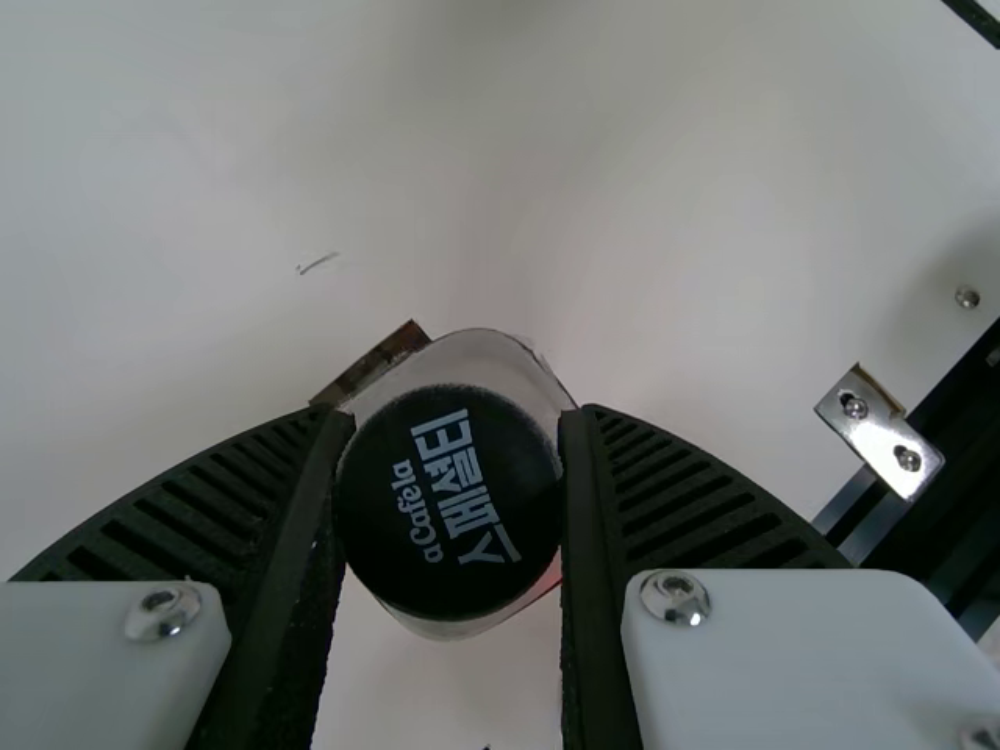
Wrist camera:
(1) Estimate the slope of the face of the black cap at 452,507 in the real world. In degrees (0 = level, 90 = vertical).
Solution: 16 degrees
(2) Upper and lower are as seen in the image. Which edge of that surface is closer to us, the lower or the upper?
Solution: upper
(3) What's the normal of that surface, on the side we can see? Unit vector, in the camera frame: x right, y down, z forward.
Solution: x=0.04, y=0.10, z=-0.99
